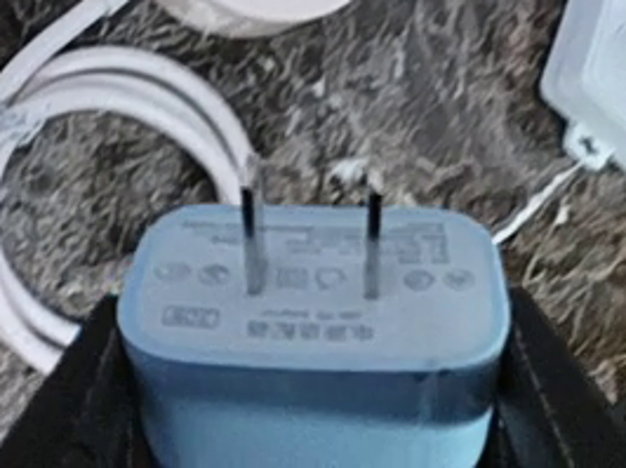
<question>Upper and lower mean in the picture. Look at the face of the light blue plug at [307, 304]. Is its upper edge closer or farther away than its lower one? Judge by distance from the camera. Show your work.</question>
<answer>Normal (right, down, forward): x=-0.01, y=-0.71, z=-0.70
Result: farther away</answer>
